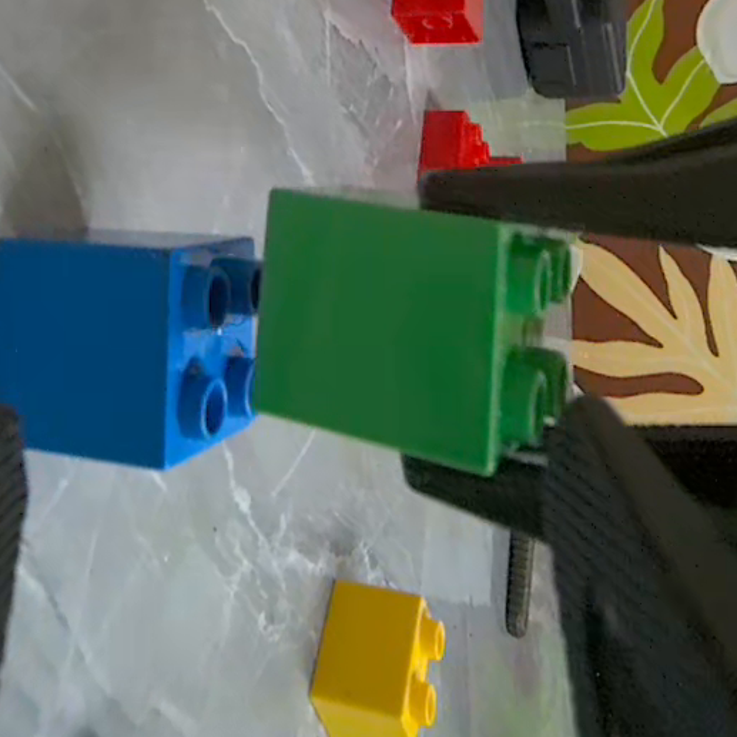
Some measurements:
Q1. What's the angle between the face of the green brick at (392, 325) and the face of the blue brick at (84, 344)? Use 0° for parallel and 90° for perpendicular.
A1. 3°

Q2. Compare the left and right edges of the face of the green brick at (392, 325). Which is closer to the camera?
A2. the right edge

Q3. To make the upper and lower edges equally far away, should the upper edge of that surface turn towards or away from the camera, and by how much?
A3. turn it 9° away from the camera

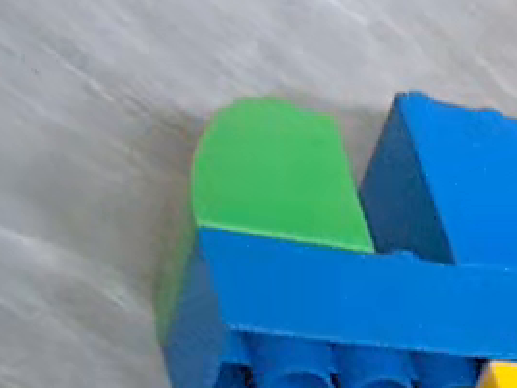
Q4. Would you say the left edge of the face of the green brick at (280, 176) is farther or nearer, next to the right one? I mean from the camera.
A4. nearer

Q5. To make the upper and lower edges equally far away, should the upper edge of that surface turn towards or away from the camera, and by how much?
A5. turn it 46° towards the camera

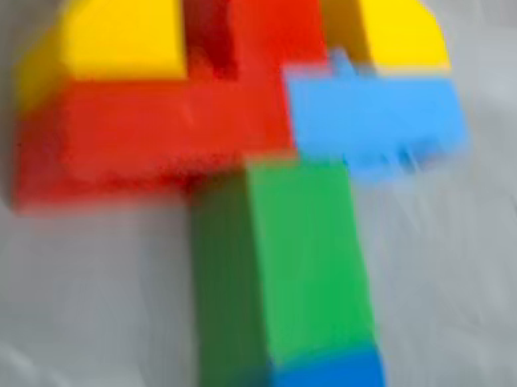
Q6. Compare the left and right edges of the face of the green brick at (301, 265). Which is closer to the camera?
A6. the left edge

